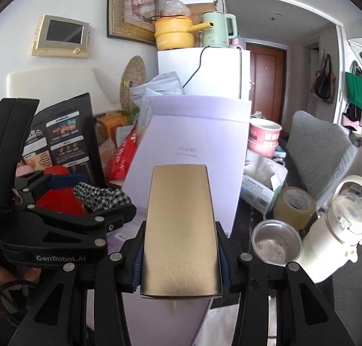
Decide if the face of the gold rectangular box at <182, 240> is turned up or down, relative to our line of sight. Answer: up
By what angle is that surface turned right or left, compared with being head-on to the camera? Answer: left by 1°
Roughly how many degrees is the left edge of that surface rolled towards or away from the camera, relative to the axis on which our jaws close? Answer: away by 1°
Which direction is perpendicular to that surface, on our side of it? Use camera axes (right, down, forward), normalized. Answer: (-0.02, -0.68, -0.73)
